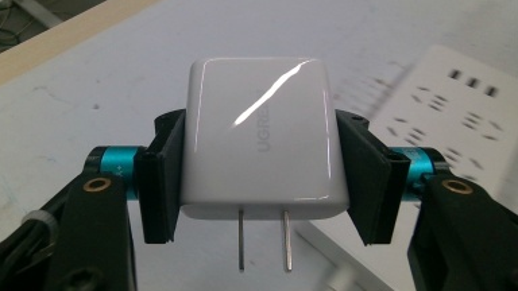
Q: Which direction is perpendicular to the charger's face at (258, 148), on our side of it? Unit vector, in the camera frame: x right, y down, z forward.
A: x=0.01, y=-0.33, z=-0.95
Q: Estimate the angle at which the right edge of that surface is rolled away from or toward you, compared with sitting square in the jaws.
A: toward by 4 deg
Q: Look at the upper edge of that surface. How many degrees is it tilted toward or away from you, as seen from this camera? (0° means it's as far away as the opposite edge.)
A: away by 18 deg
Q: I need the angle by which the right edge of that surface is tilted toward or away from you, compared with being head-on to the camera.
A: 0 deg
